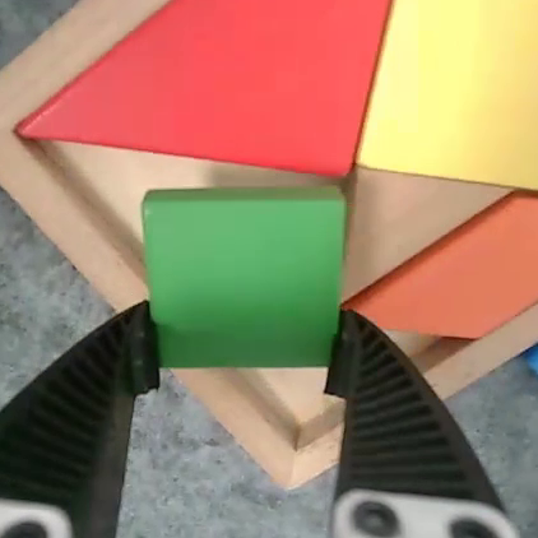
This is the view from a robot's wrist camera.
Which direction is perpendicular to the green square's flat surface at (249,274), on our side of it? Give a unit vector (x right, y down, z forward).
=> x=0.04, y=0.42, z=-0.91
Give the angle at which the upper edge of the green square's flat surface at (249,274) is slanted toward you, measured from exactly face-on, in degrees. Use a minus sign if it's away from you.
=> 26
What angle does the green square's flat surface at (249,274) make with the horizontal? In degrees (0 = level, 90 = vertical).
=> 5 deg
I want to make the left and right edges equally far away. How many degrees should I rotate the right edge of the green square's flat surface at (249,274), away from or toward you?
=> Turn it toward me by 1 deg
